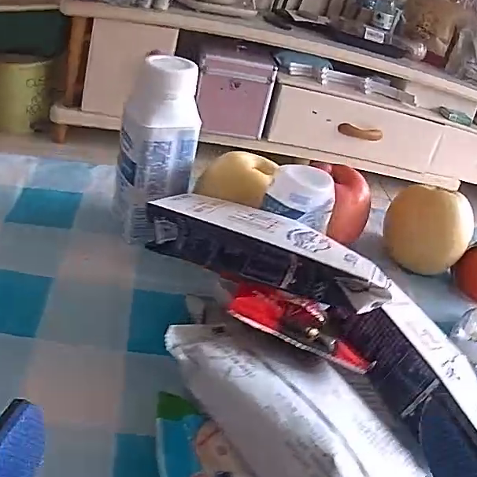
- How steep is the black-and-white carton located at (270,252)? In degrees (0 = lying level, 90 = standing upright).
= 5 degrees.
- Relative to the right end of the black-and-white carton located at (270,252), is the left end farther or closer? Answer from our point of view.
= Farther.
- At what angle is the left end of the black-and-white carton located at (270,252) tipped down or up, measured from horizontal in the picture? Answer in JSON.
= {"direction": "up", "degrees": 17}
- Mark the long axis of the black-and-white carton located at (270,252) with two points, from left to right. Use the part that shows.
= (142,213) and (397,293)
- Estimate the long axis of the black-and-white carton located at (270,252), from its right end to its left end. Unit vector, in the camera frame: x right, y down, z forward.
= x=-0.93, y=-0.29, z=0.23
